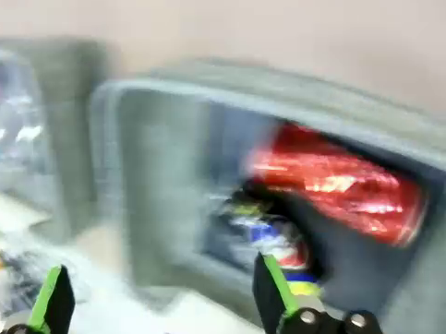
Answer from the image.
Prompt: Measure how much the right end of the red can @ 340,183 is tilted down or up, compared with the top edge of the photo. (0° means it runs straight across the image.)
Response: 28 degrees down

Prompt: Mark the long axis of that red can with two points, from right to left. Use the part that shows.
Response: 419,228 and 258,143

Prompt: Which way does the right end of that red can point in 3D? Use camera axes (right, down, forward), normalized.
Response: x=0.90, y=0.42, z=-0.10

